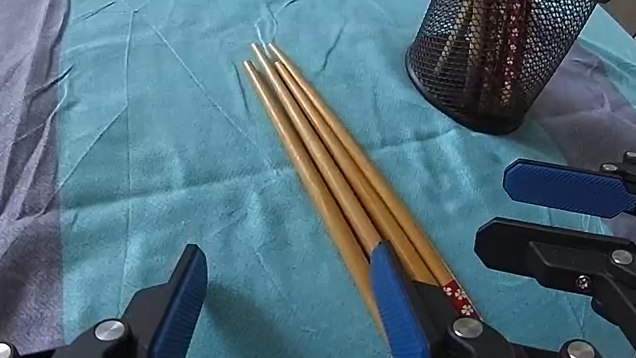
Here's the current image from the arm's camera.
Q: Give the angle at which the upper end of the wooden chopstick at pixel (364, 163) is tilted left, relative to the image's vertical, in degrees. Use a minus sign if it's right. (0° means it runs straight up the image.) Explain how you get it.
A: Ends: upper (271, 43); lower (451, 286)
Result: 36
